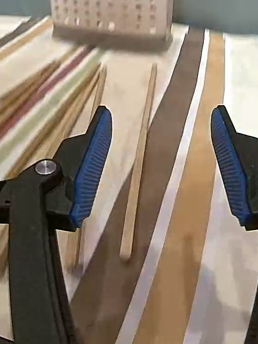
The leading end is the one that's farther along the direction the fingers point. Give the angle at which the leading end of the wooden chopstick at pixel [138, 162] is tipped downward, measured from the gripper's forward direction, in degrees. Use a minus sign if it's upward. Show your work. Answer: Ends: upper [155, 62]; lower [123, 260]
Axis, lower to upper (right, down, forward): (0.15, -0.76, 0.63)
Fingers: (0.10, -0.65, 0.75)
Result: -9
